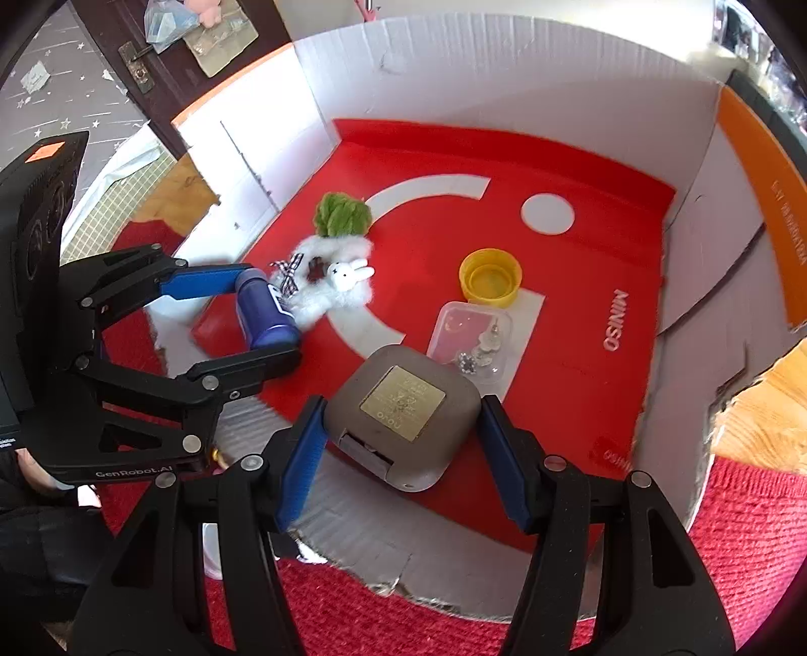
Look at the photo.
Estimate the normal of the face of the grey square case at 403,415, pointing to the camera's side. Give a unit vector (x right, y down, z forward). x=-0.04, y=-0.62, z=-0.79
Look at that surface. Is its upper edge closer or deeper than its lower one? Deeper.
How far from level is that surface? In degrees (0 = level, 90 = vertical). 18 degrees.
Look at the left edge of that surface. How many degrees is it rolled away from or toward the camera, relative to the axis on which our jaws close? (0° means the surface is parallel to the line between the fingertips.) 3 degrees away.
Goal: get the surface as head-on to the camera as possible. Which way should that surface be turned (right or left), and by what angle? Turn it 2 degrees right.
